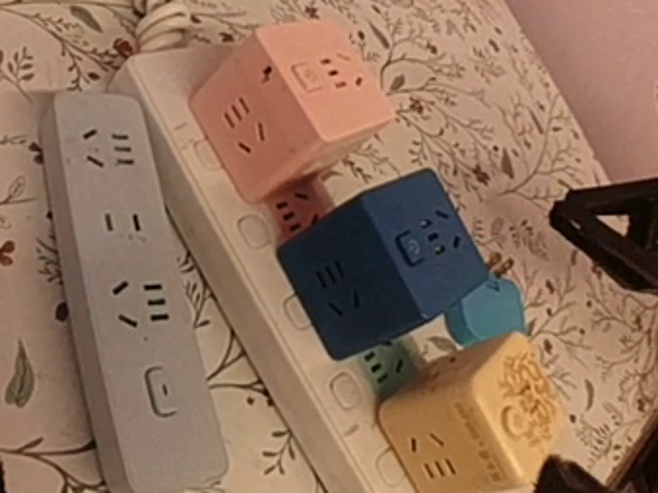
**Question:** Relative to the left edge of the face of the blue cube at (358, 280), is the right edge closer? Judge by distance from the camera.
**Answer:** Yep.

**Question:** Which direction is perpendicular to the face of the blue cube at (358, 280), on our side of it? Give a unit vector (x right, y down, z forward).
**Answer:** (-0.61, 0.27, -0.75)

